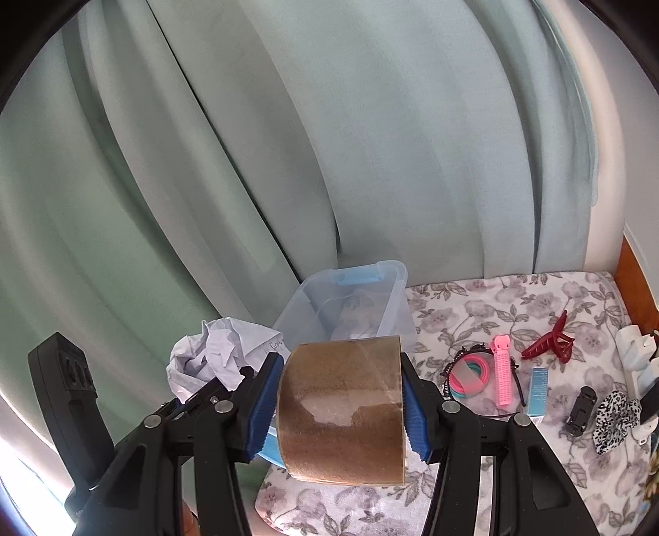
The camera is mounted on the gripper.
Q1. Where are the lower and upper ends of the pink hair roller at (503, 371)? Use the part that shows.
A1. (505, 407) and (498, 334)

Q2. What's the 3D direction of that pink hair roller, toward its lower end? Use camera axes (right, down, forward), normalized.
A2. [-0.12, 0.80, -0.58]

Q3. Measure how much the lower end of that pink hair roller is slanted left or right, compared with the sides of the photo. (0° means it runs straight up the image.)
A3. right by 5 degrees

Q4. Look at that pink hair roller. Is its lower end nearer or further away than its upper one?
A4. nearer

